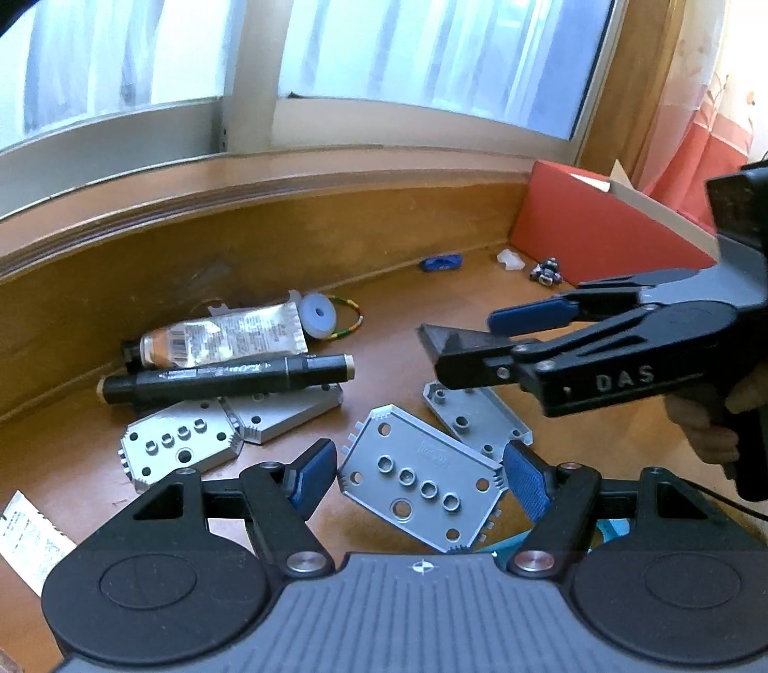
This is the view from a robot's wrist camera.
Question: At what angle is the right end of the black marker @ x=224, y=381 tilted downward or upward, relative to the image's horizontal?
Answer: 6 deg up

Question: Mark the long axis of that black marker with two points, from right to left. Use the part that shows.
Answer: x=354, y=366 and x=97, y=394

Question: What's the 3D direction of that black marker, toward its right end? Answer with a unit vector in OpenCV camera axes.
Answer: (0.96, -0.09, 0.25)

